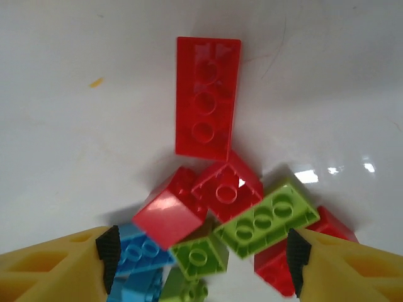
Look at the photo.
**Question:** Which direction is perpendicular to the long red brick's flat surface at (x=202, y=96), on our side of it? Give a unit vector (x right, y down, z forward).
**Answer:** (-0.23, 0.36, -0.90)

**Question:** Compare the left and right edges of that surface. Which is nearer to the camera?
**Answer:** Right

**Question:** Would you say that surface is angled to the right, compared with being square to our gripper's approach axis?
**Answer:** No

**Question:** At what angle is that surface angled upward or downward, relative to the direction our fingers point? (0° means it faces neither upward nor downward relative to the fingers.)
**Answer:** 5° up

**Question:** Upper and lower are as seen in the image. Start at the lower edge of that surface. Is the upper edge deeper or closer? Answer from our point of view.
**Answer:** Closer

